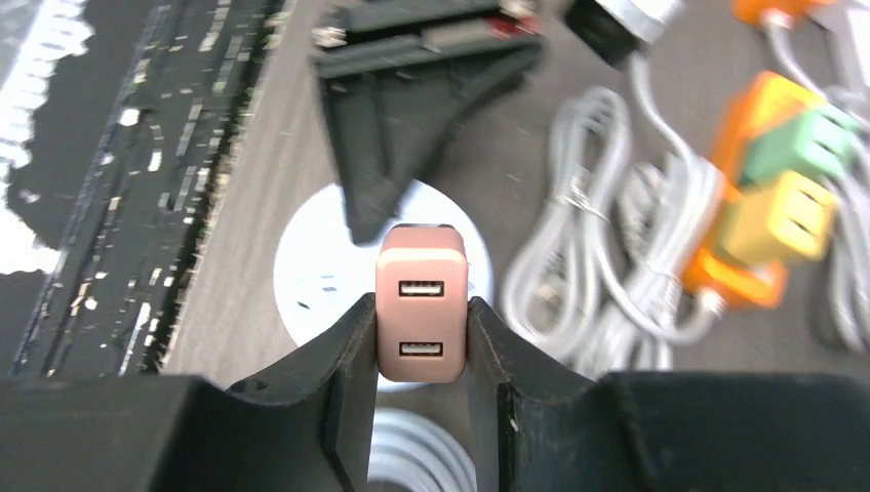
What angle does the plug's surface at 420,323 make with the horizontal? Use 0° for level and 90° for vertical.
28 degrees
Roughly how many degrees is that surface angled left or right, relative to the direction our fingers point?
left by 2 degrees
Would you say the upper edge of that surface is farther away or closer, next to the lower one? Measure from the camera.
closer
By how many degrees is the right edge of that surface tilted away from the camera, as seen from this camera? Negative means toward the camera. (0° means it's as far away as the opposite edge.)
-3
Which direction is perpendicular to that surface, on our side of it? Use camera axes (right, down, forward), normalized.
[-0.01, 0.24, -0.97]
